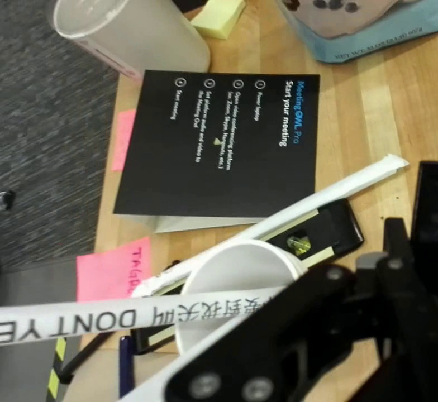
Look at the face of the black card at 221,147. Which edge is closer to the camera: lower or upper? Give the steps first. Normal (right, down, forward): x=-0.26, y=-0.38, z=-0.89
Result: the lower edge
